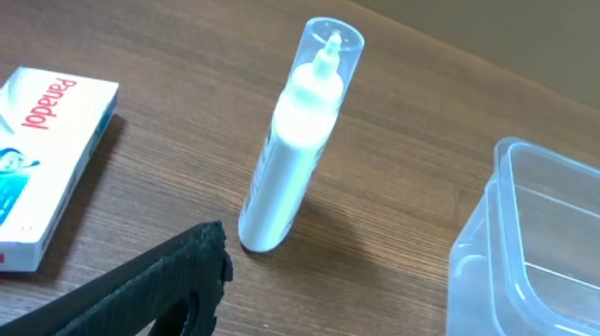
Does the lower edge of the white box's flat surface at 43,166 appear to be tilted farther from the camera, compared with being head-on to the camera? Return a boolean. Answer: false
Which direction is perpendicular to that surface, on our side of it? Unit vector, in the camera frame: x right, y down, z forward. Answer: (0.31, -0.66, -0.68)
